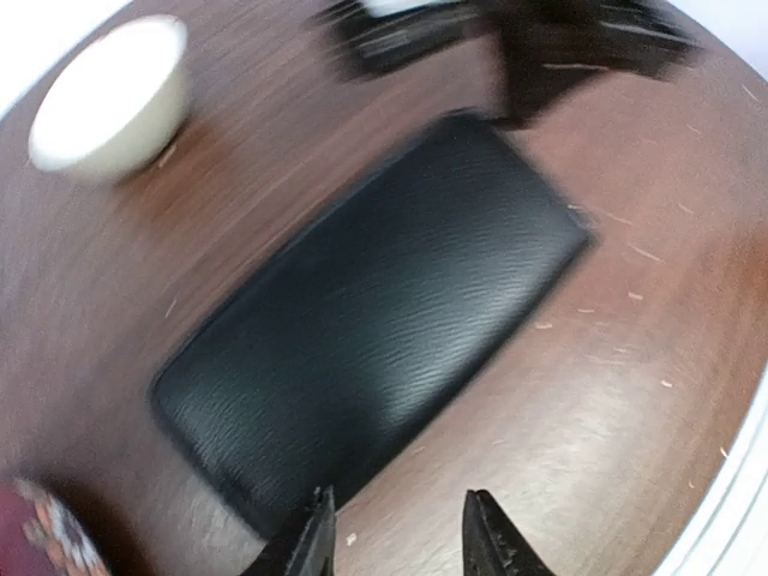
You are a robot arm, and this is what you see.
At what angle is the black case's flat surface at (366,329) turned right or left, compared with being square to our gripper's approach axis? right by 1 deg
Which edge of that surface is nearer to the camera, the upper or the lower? lower
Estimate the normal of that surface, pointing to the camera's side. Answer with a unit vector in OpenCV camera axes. [-0.02, -0.26, -0.97]
